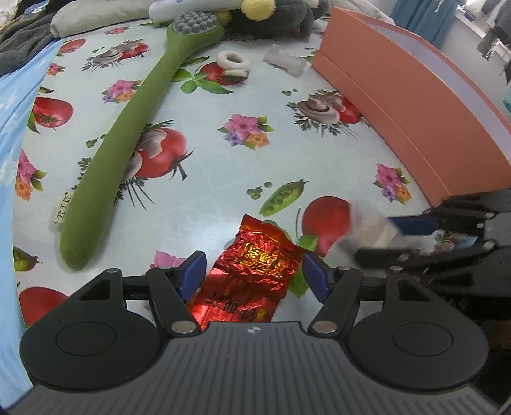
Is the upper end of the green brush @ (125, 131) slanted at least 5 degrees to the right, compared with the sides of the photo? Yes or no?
Yes.
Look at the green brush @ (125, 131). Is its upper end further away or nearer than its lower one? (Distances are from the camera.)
Further away.
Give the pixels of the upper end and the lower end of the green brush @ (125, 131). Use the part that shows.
(210, 12) and (73, 268)
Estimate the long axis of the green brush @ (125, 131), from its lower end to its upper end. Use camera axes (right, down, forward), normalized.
(0.06, -0.88, 0.48)
